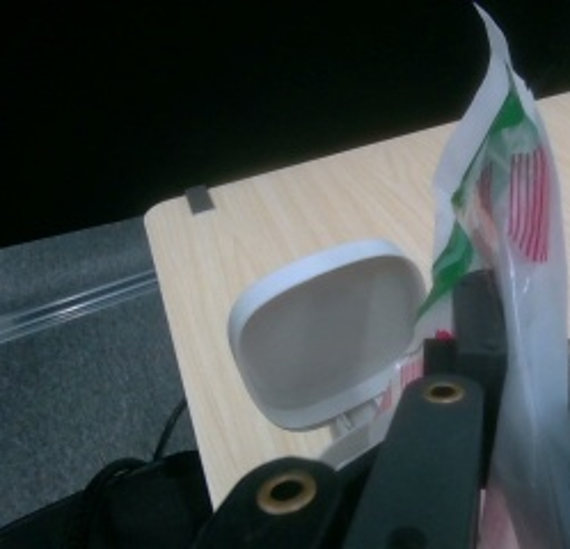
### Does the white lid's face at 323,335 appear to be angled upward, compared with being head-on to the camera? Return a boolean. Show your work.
Normal (right, down, forward): [0.36, 0.57, -0.74]
Result: False

